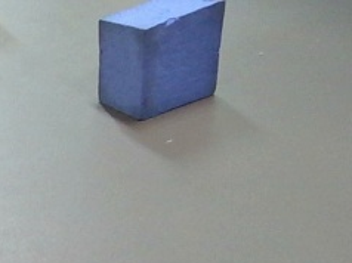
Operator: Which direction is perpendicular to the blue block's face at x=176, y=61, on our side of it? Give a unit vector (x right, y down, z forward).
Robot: [0.57, 0.39, -0.73]
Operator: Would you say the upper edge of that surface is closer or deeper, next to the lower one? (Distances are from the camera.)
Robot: Closer
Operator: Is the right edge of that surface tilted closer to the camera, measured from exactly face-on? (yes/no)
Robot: No
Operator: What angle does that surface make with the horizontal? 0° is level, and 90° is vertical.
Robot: 86 degrees
